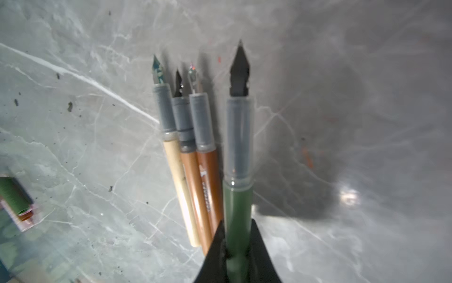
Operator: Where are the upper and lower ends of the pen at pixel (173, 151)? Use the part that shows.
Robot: (153, 55) and (194, 247)
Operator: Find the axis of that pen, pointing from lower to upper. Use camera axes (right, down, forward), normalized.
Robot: [-0.14, -0.96, -0.25]
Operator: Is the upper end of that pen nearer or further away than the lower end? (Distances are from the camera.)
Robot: Nearer.
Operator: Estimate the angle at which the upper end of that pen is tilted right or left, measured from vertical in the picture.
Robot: 12° left.
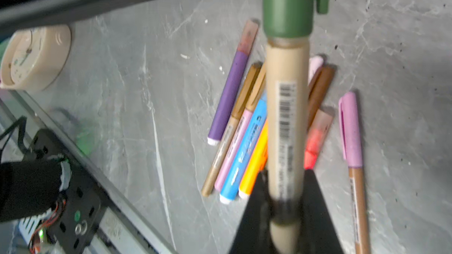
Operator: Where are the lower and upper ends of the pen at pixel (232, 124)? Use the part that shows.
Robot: (204, 196) and (256, 63)
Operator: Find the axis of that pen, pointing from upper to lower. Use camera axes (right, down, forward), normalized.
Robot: [-0.36, 0.89, 0.29]
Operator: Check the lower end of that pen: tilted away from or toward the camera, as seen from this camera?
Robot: Away.
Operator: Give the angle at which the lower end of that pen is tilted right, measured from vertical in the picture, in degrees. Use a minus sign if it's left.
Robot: -21
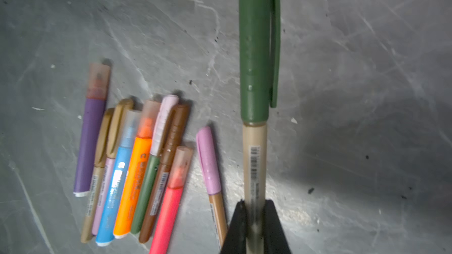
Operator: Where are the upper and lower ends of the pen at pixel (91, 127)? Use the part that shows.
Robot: (102, 64) and (78, 197)
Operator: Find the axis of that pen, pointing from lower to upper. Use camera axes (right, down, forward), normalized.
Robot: [0.14, -0.99, -0.06]
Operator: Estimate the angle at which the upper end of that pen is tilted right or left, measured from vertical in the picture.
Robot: 10° right.
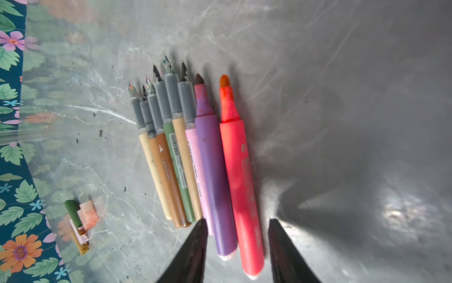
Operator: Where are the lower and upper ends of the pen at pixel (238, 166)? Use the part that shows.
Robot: (256, 279) and (223, 75)
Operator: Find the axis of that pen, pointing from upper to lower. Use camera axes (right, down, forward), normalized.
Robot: [0.17, 0.98, 0.10]
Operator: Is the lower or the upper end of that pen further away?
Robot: Lower.
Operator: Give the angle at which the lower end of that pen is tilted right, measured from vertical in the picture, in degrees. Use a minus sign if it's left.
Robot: 9
